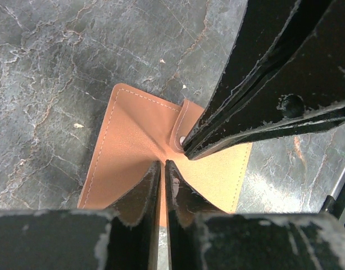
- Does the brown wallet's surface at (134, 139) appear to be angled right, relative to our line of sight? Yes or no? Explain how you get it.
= Normal (right, down, forward): (0.35, -0.08, -0.93)
Result: Yes
